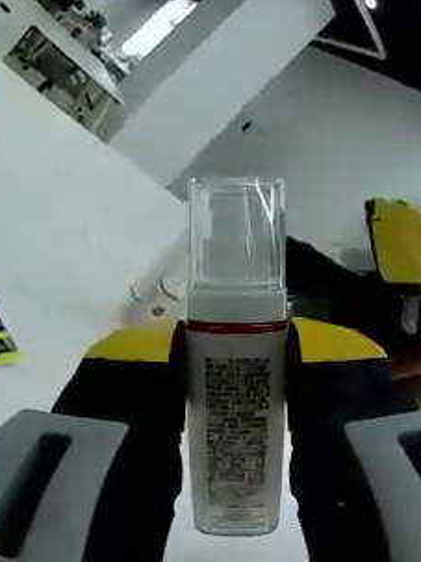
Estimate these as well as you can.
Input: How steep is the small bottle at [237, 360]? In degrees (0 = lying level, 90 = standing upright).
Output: 44°
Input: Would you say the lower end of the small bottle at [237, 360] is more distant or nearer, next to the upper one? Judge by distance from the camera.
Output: more distant
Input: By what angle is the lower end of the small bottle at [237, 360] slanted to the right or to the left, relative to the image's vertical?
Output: to the right by 1°
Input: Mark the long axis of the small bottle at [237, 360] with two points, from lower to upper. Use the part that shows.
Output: [238, 534] and [235, 179]
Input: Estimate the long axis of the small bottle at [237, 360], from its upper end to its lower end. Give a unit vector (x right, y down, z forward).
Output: [0.01, 0.99, 0.12]
